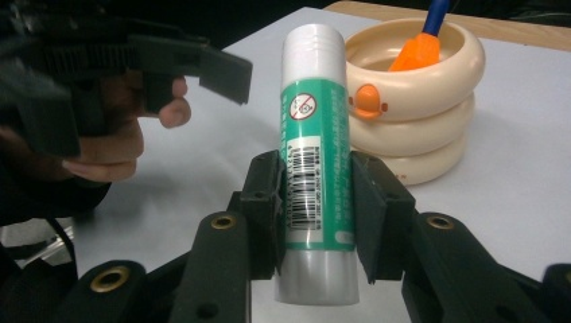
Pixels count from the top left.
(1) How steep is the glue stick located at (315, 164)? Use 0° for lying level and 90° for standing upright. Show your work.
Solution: Ends: upper (308, 24); lower (322, 305)
Axis, lower to upper (right, down, forward): x=-0.01, y=-0.94, z=0.34
Up: x=-0.23, y=-0.70, z=-0.68
Result: 26°
